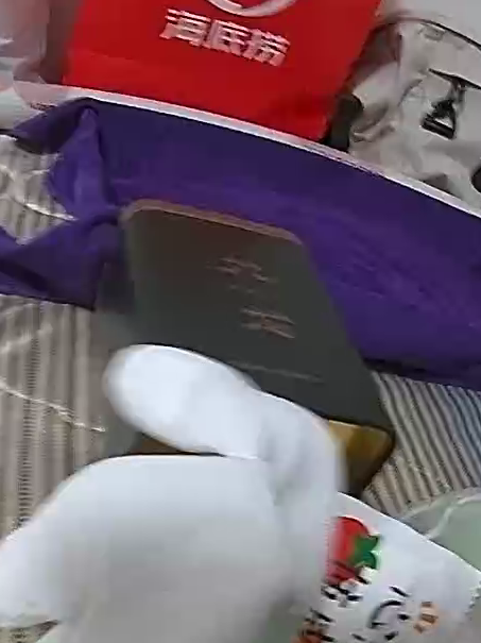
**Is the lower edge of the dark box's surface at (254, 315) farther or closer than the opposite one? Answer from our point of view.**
closer

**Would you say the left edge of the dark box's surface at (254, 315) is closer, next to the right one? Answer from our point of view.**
yes

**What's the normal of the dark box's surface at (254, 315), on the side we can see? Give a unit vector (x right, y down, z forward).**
(0.34, -0.79, -0.52)

